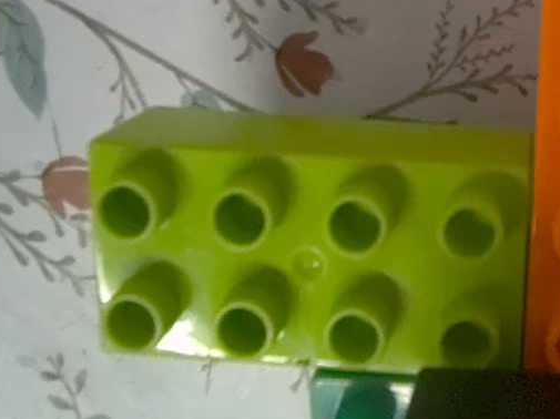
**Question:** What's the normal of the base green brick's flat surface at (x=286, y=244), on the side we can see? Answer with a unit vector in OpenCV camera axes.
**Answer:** [-0.31, 0.28, -0.91]

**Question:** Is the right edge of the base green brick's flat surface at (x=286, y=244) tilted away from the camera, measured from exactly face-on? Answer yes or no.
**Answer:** No

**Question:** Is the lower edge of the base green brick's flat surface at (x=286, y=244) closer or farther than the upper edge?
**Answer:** Farther

